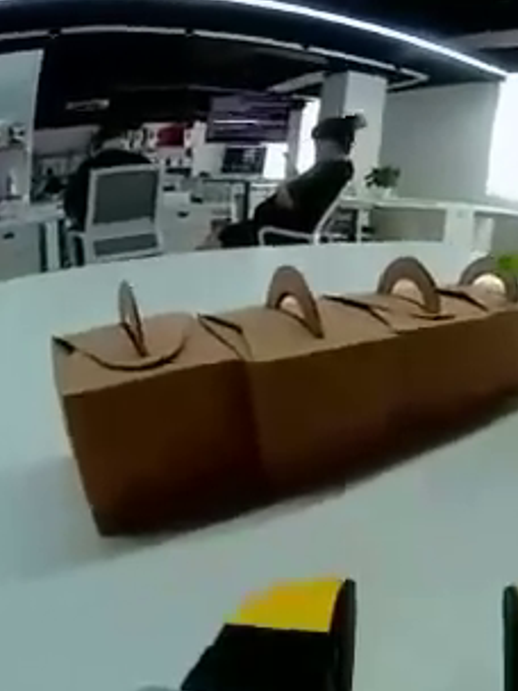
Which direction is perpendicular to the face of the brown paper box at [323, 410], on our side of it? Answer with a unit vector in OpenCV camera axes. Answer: [0.42, 0.30, -0.86]
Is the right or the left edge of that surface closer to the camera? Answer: The left edge
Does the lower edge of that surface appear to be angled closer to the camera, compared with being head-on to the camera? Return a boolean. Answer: False
